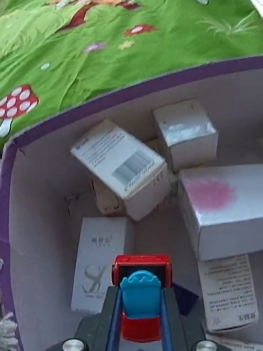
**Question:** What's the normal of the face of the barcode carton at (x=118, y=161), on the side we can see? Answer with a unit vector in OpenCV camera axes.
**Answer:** x=-0.23, y=-0.50, z=-0.84

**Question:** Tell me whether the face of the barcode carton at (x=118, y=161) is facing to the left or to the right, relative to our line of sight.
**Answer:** left

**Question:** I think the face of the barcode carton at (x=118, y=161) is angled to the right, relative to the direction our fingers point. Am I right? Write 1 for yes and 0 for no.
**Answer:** 0

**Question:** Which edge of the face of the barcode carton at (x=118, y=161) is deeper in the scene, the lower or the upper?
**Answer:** upper

